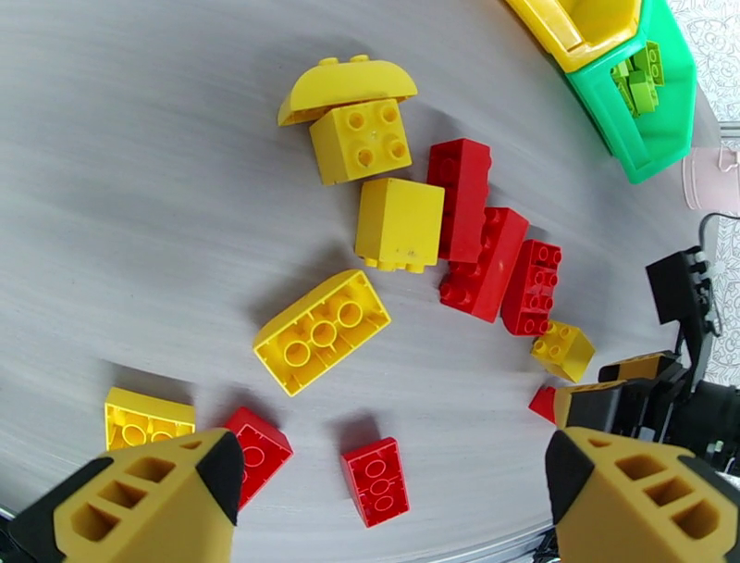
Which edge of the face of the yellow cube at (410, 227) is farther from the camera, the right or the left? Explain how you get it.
Normal (right, down, forward): (0.36, 0.16, -0.92)
Result: The right edge

